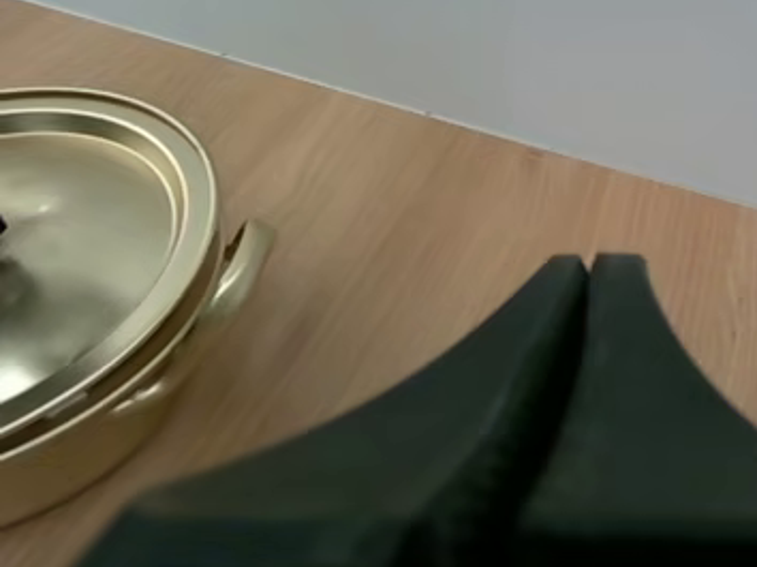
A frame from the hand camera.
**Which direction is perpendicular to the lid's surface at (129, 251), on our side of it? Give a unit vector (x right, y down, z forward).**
[-0.03, -0.62, -0.78]

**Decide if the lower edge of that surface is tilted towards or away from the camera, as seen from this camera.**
towards the camera

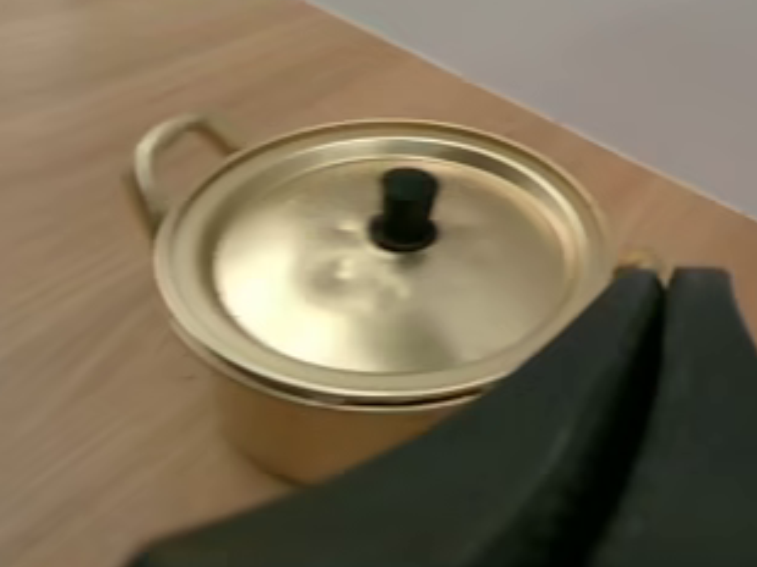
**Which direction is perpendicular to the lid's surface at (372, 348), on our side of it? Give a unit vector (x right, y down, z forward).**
[0.05, -0.74, -0.68]

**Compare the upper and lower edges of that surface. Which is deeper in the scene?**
the upper edge

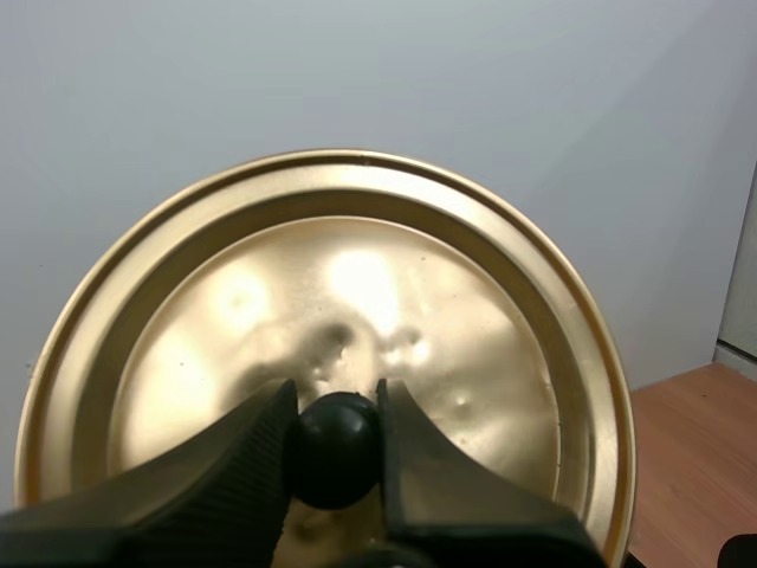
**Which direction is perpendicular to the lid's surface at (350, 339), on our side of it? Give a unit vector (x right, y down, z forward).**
[0.04, -0.21, -0.98]

